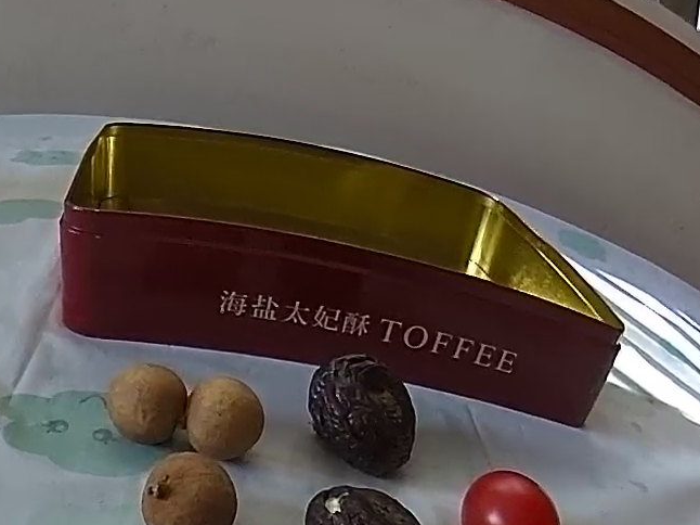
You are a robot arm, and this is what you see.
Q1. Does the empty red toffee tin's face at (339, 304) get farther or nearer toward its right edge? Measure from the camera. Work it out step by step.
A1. Normal (right, down, forward): [0.19, 0.36, -0.91]
Result: Farther

